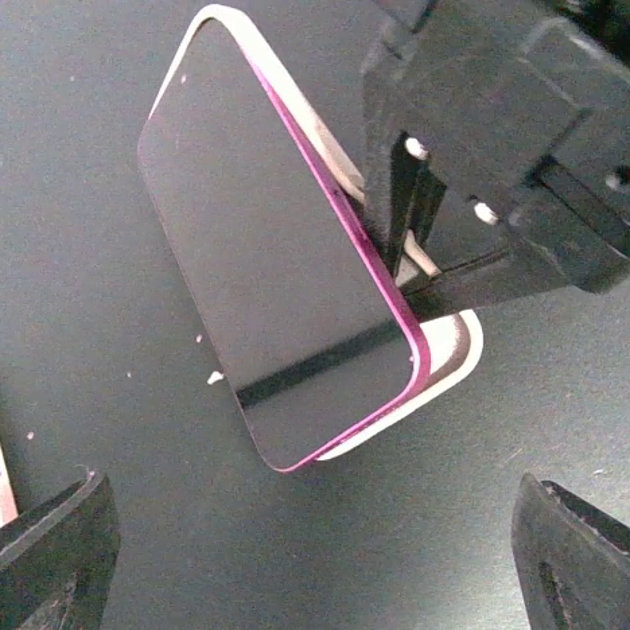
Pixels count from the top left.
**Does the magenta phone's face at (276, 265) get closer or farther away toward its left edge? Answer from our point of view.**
Farther away.

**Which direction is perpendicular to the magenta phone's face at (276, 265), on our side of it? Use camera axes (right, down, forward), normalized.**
[-0.71, 0.09, -0.70]

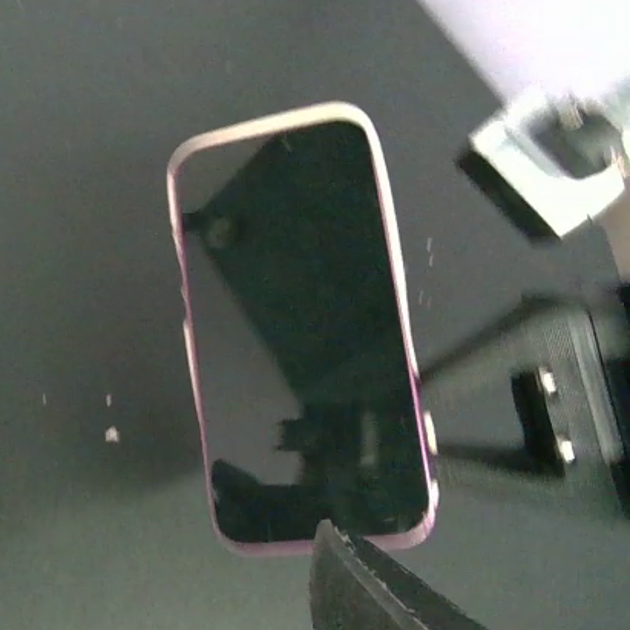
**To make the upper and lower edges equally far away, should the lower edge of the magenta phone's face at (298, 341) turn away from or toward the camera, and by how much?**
Turn it 7 degrees away from the camera.

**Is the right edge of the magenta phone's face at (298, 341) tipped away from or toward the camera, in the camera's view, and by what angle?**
2 degrees toward.

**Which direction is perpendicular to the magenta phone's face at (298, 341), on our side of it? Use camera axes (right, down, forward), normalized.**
[0.00, -0.16, -0.99]

